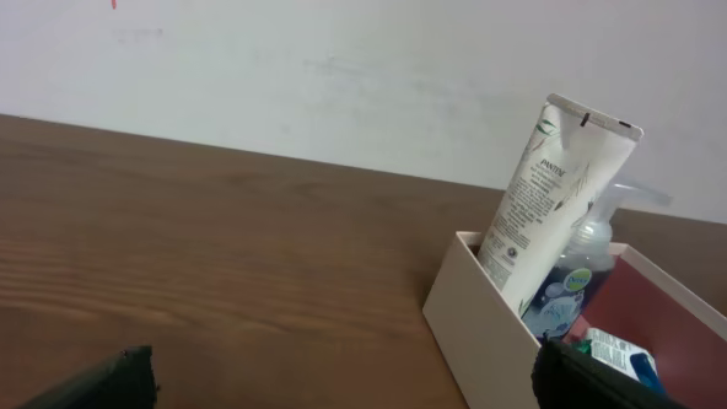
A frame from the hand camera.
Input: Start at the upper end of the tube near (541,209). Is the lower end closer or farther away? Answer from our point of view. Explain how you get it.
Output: Ends: lower (489,299); upper (599,108)
Axis, upper to lower (right, down, forward): [-0.32, 0.88, 0.35]
Result: Farther away
